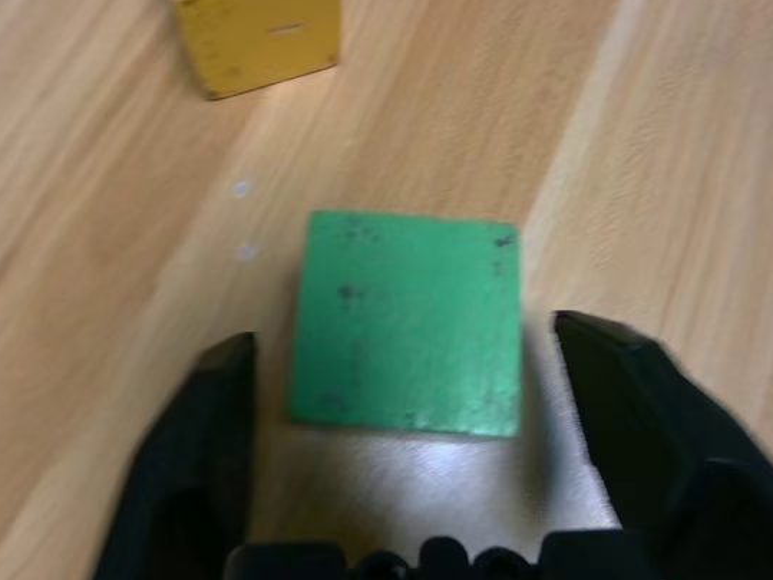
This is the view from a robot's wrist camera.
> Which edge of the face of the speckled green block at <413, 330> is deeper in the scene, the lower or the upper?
Upper
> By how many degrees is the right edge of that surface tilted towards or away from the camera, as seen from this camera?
Away by 7 degrees
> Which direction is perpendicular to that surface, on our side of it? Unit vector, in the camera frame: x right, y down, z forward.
x=0.08, y=-0.28, z=-0.96
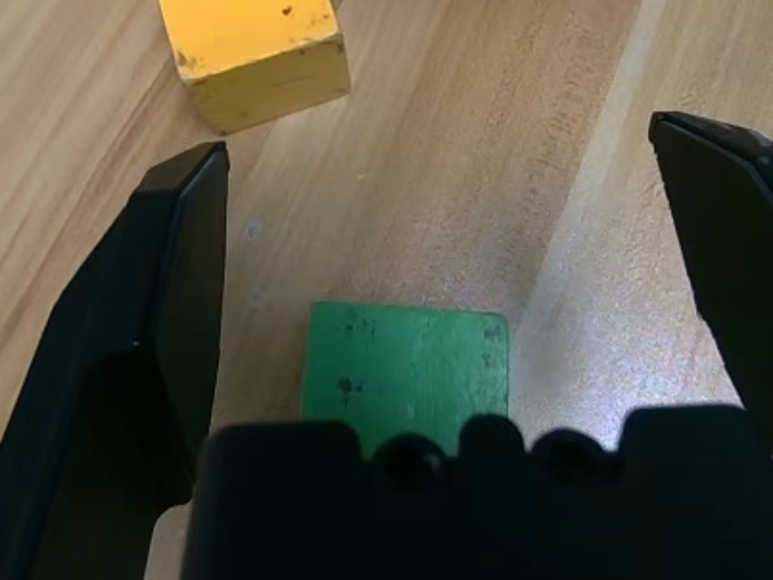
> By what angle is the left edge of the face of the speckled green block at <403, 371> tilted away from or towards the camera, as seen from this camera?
0 degrees
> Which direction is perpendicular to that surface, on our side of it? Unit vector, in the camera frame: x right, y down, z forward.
x=-0.02, y=-0.15, z=-0.99
